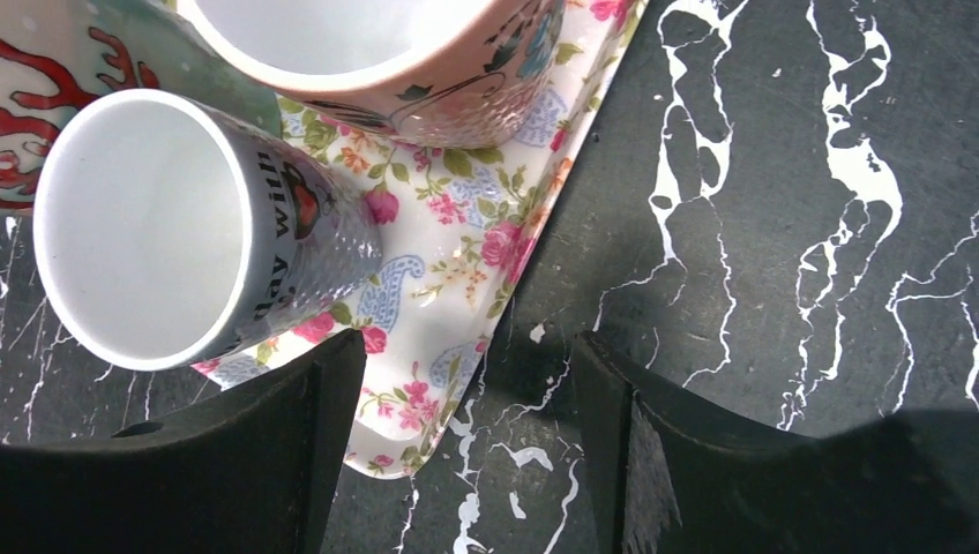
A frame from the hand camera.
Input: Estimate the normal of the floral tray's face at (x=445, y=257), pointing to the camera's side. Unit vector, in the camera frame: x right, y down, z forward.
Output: x=-0.23, y=0.01, z=-0.97
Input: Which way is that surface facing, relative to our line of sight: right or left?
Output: Left.
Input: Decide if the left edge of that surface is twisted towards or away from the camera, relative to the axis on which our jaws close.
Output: Away from the camera.
